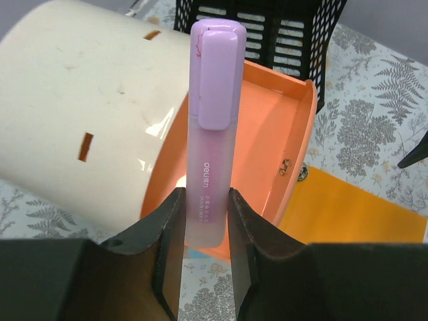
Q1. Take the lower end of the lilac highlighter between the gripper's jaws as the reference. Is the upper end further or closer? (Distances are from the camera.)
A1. closer

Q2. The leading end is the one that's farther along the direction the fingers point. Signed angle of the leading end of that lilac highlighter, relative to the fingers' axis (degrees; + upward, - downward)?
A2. 65

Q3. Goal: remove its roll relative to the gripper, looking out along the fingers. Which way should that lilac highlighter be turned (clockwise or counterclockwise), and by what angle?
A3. turn it CCW by 4 deg

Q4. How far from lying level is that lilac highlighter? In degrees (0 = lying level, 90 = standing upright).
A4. 43 deg

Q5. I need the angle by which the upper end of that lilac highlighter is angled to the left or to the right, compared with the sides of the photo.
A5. right by 4 deg

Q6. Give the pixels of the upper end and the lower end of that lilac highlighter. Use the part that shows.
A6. column 221, row 19 and column 204, row 247

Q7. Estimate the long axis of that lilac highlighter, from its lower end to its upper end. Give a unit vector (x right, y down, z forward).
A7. [0.07, -0.90, -0.42]

